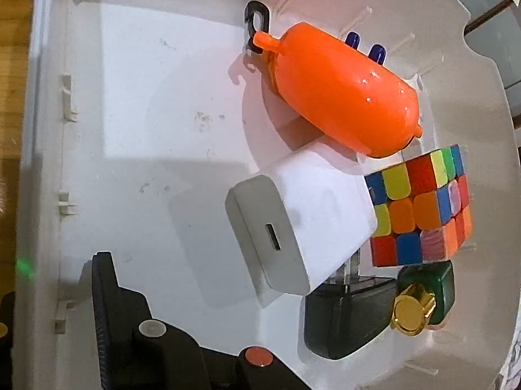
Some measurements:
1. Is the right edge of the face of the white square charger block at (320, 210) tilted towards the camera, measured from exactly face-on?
nope
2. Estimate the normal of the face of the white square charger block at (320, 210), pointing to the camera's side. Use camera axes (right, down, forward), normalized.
[0.55, -0.15, -0.82]
